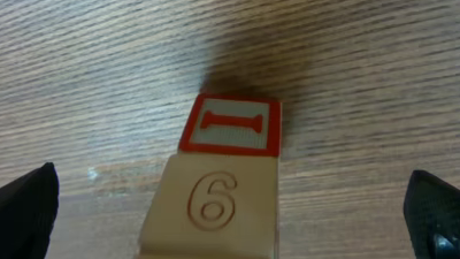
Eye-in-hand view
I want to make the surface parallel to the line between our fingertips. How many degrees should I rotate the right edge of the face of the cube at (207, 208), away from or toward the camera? turn it toward the camera by 2°
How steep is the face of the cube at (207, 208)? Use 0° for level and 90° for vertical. 88°
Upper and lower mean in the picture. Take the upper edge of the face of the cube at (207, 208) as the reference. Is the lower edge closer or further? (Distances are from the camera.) closer
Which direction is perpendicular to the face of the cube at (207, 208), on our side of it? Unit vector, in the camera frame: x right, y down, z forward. x=0.03, y=-0.74, z=-0.67
